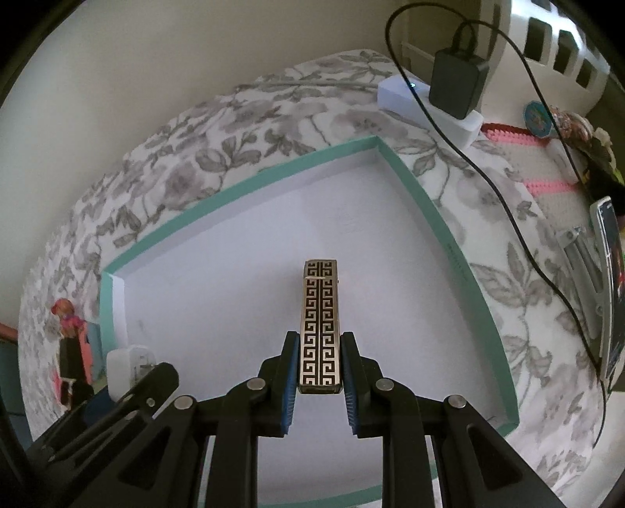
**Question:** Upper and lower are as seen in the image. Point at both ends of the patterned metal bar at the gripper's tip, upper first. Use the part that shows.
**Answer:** x=319, y=259 and x=319, y=393

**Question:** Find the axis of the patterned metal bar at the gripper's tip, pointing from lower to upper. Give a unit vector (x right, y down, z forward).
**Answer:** x=0.01, y=-0.68, z=0.73

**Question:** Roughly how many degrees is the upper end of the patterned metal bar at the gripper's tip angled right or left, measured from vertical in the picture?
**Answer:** 0 degrees

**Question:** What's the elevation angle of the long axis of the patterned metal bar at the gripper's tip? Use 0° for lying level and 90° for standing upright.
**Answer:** 24 degrees

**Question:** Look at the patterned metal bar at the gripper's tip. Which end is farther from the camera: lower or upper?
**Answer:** Upper

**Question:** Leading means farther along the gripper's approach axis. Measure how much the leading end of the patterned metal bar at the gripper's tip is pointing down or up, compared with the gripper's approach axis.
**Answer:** 33 degrees up

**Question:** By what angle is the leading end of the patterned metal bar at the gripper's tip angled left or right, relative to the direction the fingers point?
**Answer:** 0 degrees

